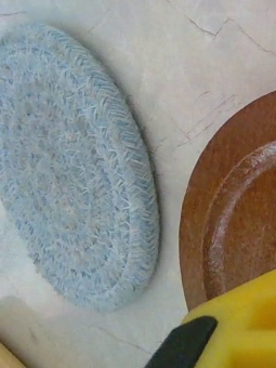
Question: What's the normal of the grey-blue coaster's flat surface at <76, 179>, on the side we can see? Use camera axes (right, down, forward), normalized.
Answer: [-0.81, 0.31, -0.50]

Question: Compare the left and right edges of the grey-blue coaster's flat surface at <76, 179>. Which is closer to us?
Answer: right

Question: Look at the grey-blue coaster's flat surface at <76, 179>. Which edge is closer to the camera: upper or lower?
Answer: upper

